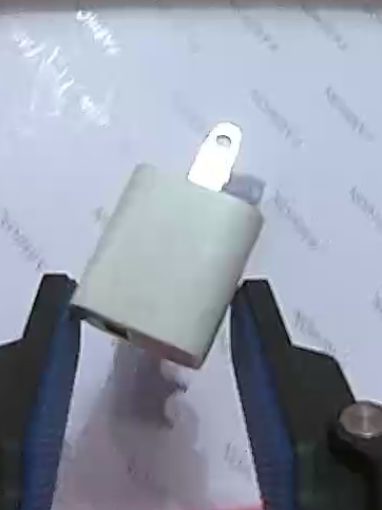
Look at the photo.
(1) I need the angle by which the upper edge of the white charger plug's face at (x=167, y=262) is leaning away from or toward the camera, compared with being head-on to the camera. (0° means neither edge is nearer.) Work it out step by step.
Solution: Normal (right, down, forward): [0.03, -0.21, -0.98]
Result: Away by 11°
